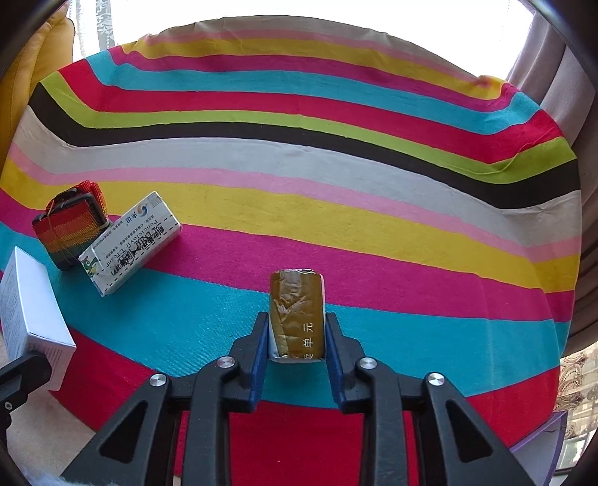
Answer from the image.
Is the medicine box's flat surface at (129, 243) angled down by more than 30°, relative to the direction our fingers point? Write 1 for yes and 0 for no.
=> 0
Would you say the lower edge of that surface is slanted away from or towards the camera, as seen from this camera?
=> Towards.
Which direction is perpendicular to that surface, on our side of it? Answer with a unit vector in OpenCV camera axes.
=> [0.49, -0.15, -0.86]
